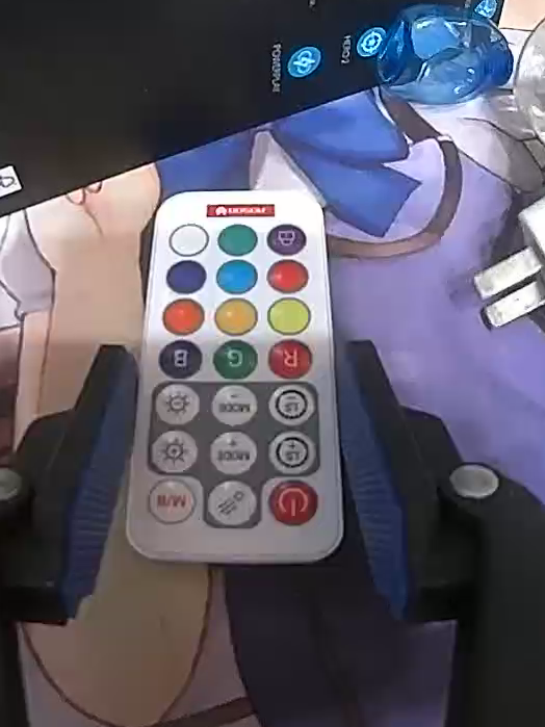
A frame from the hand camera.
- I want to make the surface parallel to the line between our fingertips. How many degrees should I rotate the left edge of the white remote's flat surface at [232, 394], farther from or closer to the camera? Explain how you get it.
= Normal (right, down, forward): (0.02, -0.37, -0.93)
Line between the fingertips: (1.00, 0.00, 0.07)
Result: Turn it closer to the camera by 2°.
